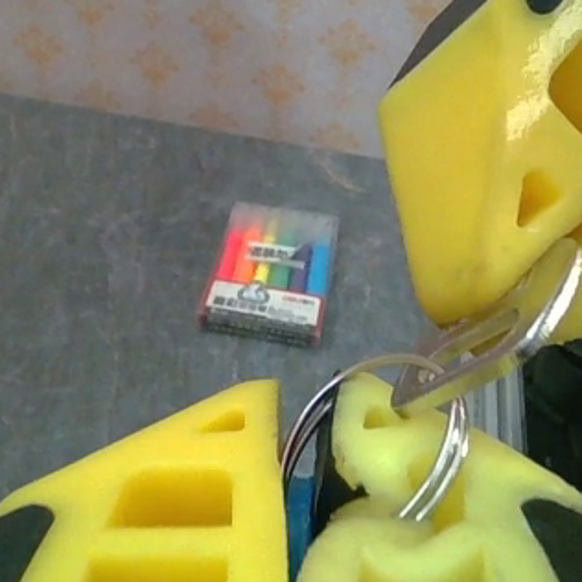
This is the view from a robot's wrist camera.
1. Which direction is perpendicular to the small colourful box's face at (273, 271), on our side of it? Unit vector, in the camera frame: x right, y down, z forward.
x=0.07, y=-0.68, z=-0.73
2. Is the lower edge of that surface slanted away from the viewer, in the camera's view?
No.
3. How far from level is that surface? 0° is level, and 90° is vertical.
1 degree.
